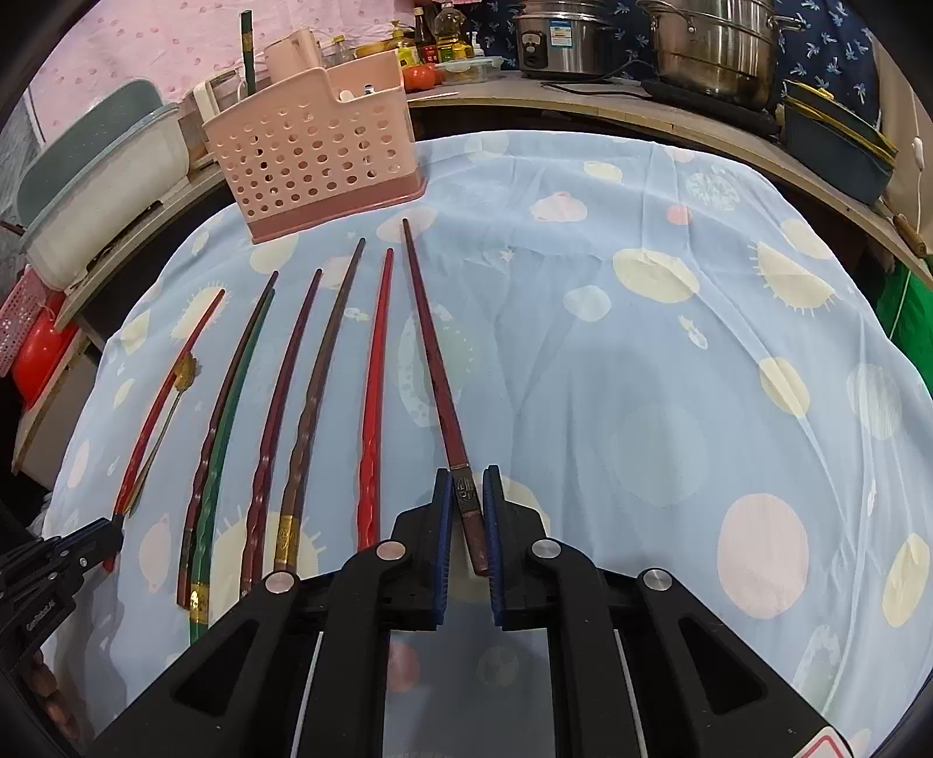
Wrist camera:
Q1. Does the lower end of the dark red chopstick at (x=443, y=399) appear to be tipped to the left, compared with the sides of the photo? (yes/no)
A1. no

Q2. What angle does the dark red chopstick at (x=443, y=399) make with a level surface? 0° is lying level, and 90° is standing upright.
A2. 2 deg

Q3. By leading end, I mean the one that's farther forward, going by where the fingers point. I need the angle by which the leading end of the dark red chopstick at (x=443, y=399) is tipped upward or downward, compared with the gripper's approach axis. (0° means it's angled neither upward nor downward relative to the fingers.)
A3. 37 deg upward

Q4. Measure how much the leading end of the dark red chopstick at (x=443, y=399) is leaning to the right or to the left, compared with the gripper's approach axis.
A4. 16 deg to the left

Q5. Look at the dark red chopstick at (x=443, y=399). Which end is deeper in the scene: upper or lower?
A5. the upper end

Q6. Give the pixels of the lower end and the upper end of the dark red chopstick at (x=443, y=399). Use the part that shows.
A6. (x=486, y=577) and (x=404, y=220)

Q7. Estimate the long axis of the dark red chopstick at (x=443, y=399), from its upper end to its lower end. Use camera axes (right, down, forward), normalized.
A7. x=0.22, y=0.74, z=-0.64

